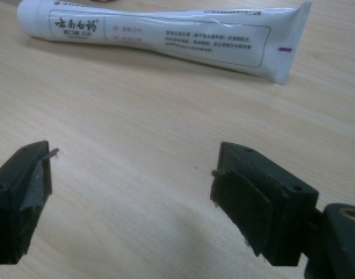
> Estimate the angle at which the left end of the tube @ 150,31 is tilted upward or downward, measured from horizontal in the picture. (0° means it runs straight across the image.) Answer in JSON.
{"direction": "up", "degrees": 6}
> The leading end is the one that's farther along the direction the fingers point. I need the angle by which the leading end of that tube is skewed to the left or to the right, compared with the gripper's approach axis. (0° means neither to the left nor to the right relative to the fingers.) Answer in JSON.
{"direction": "left", "degrees": 74}
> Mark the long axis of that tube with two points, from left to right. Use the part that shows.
16,18 and 298,46
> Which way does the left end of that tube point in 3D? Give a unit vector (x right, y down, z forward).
[-0.98, -0.19, -0.03]
